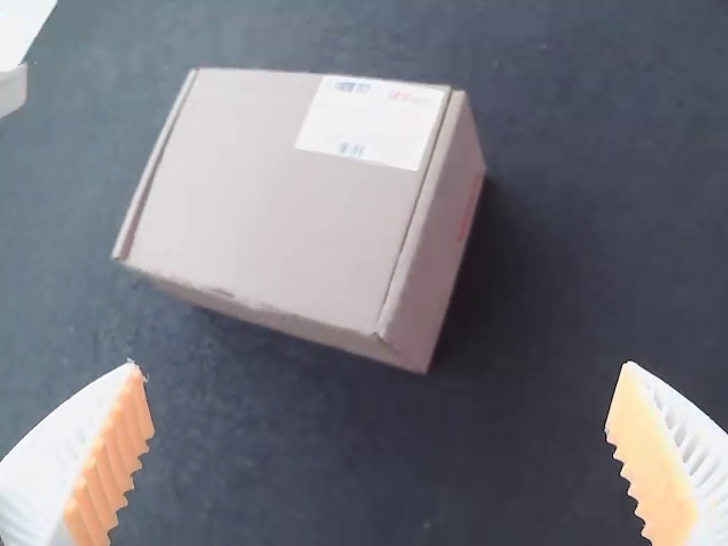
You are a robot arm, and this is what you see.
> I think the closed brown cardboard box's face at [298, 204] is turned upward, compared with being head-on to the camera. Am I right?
yes
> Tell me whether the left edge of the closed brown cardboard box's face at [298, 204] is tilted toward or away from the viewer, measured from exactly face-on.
away
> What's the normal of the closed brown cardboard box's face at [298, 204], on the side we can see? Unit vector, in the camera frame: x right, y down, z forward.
(-0.29, -0.31, -0.91)
